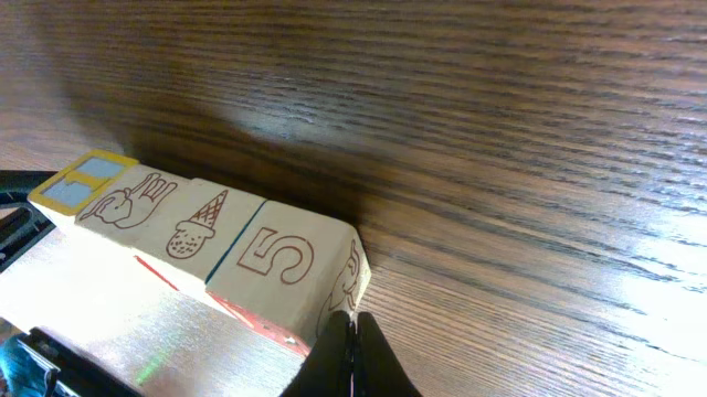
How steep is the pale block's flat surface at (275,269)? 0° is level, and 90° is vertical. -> 68 deg
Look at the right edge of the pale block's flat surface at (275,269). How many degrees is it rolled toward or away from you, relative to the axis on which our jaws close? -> 9 deg toward
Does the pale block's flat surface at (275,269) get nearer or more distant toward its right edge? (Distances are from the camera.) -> Nearer
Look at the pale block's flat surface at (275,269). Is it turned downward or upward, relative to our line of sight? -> Up
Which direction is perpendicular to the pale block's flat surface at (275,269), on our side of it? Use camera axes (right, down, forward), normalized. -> (-0.15, -0.60, -0.79)
